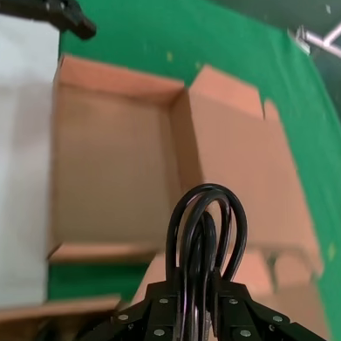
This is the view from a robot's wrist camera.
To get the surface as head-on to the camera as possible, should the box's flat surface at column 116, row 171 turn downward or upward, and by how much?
Turn it down by 26°.
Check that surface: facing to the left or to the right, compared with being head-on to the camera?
Right.
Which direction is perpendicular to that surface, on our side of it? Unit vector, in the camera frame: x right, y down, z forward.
[0.43, -0.43, -0.79]
